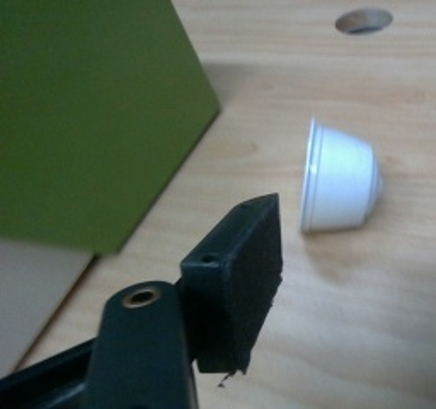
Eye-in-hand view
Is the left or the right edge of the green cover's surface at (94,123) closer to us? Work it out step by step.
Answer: Normal (right, down, forward): [0.82, 0.10, -0.56]
Result: left
